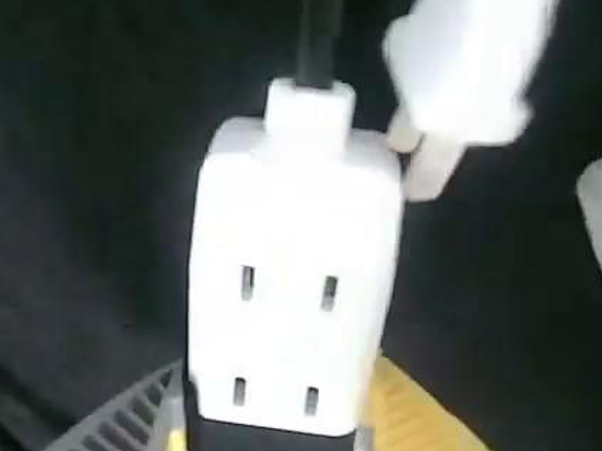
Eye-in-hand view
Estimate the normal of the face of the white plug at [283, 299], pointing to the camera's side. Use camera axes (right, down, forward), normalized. (-0.03, 0.48, -0.88)
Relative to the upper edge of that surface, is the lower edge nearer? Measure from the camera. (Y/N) N
